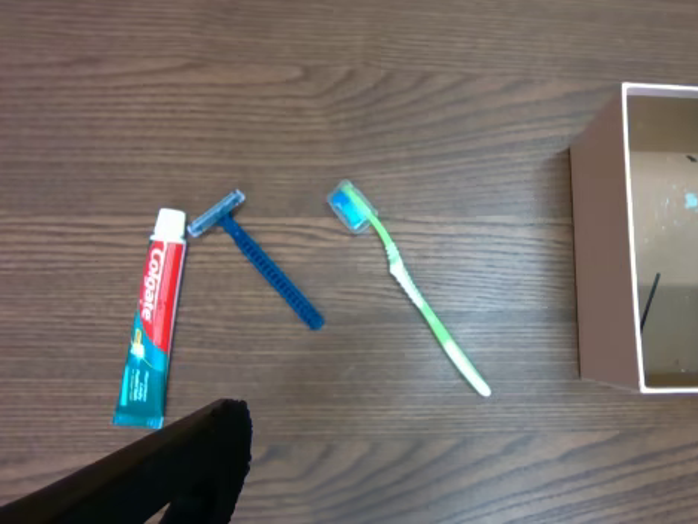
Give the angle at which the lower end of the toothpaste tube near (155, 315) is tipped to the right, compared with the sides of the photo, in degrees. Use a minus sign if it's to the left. -10
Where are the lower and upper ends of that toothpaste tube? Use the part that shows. (135, 428) and (175, 209)
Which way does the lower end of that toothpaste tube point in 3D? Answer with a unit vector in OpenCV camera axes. (-0.13, 0.99, -0.08)
